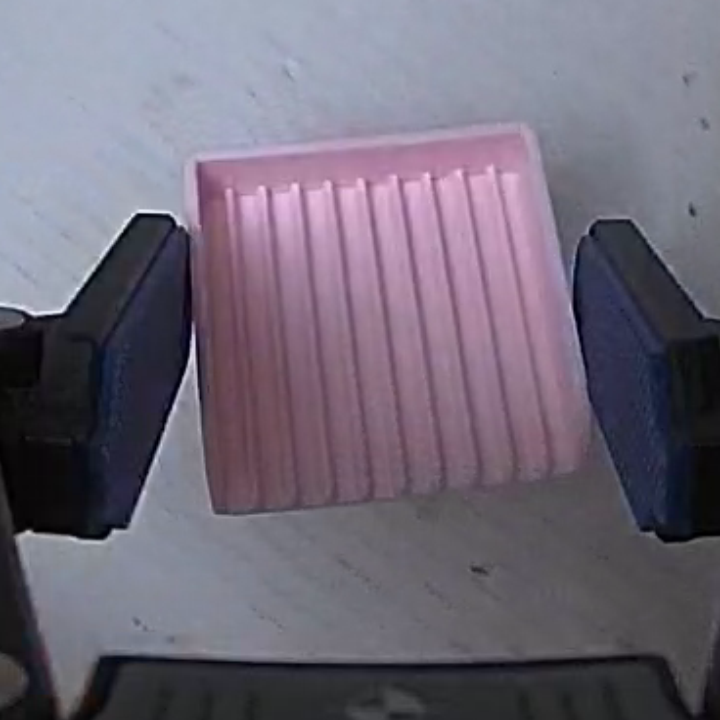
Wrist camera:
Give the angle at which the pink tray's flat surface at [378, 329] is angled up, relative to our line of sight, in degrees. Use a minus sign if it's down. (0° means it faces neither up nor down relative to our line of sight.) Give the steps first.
Normal (right, down, forward): x=-0.03, y=-0.28, z=-0.96
Result: 17
